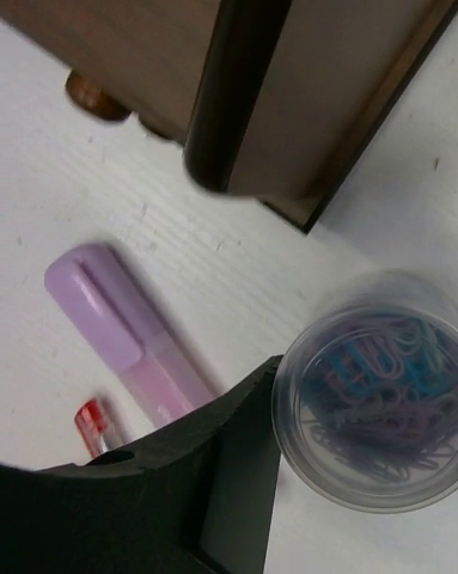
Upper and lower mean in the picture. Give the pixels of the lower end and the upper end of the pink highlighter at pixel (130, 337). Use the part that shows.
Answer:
(188, 416) and (68, 252)
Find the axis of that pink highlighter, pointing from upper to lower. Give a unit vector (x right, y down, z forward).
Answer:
x=0.54, y=0.84, z=0.00
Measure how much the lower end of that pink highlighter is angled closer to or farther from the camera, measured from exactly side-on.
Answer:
1° closer.
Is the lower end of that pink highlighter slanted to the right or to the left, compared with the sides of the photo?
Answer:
Right.
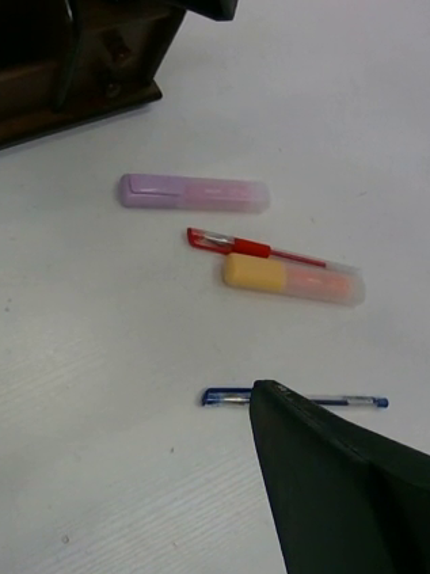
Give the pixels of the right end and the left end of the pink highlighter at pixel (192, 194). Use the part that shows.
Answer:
(269, 199) and (117, 189)
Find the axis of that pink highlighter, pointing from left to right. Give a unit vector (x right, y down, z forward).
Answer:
x=0.86, y=0.00, z=0.51
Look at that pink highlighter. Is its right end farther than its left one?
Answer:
Yes.
